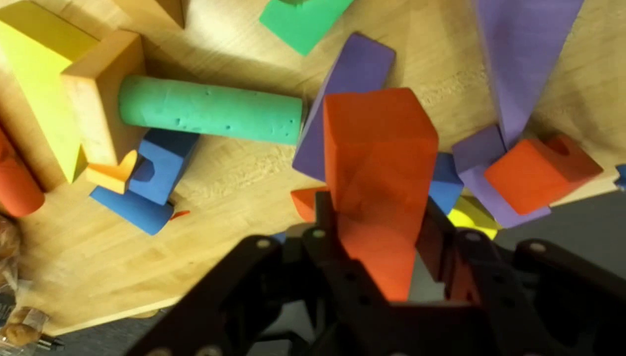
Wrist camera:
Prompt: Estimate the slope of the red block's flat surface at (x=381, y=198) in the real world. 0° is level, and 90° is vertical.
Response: 12°

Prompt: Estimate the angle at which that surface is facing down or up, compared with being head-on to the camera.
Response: down by 42°

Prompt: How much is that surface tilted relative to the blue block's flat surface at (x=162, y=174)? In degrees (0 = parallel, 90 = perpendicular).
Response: 11°

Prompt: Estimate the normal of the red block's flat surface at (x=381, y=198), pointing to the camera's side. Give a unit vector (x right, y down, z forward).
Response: x=0.04, y=0.61, z=-0.79

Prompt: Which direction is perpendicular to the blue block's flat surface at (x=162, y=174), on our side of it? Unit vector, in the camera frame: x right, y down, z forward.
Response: x=-0.15, y=0.66, z=-0.74

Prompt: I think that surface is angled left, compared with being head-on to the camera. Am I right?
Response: yes

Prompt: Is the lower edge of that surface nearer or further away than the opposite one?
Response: further away

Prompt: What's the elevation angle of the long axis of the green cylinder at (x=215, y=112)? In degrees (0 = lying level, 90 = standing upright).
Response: 8°

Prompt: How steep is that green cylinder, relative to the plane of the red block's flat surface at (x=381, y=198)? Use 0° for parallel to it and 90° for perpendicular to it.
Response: 3°

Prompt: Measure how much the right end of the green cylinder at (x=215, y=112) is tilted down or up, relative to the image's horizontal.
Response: down by 8°

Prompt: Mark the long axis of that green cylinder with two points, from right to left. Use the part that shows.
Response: (x=301, y=123) and (x=118, y=98)

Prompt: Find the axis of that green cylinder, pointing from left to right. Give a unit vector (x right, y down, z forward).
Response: x=0.99, y=0.13, z=0.08

